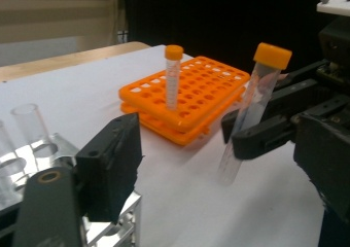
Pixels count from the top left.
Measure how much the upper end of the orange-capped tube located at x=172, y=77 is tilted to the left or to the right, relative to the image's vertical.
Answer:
2 degrees to the right
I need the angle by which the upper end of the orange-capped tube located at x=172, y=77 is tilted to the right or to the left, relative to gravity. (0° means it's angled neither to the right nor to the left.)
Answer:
5 degrees to the left
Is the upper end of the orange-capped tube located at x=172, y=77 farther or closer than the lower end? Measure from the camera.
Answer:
Closer
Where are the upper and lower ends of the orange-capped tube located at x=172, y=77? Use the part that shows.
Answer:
x=173, y=44 and x=171, y=109
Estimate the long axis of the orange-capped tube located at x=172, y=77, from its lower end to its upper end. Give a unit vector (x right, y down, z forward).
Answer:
x=0.04, y=-0.77, z=-0.64
